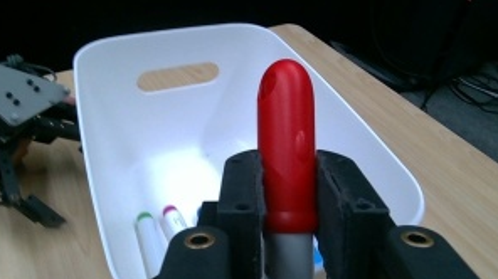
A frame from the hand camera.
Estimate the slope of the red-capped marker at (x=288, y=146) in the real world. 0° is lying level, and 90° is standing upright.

37 degrees

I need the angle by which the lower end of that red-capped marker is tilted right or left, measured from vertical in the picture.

right by 4 degrees

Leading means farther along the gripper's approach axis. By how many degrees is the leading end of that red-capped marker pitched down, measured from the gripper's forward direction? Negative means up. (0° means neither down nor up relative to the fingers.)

-64

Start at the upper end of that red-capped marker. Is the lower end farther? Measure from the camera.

no

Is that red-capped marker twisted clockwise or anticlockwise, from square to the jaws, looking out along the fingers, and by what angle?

anticlockwise by 4 degrees

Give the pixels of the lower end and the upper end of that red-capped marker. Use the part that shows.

(x=293, y=233) and (x=282, y=59)

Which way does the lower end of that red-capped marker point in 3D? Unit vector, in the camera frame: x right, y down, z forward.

[0.05, 0.98, -0.18]

